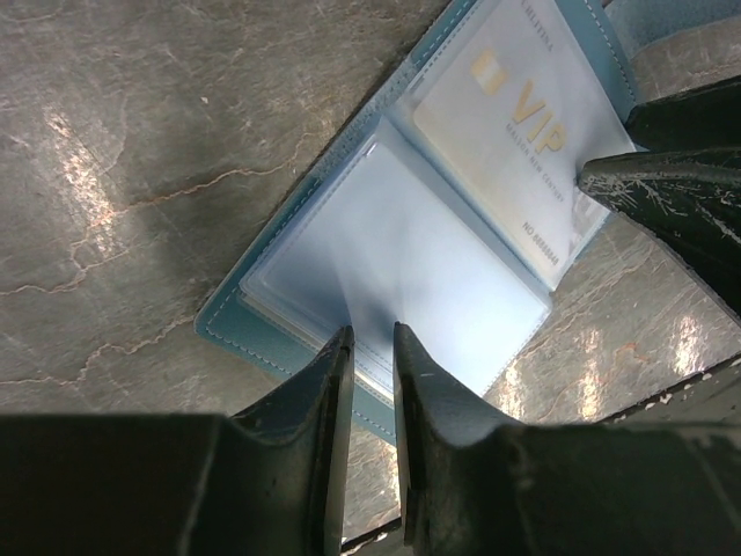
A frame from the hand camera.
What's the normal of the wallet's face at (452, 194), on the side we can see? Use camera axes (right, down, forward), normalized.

[0.37, 0.28, -0.89]

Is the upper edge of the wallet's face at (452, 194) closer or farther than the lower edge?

closer

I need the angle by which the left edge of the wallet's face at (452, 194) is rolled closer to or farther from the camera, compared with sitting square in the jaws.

22° closer to the camera

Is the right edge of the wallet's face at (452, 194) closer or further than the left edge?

further

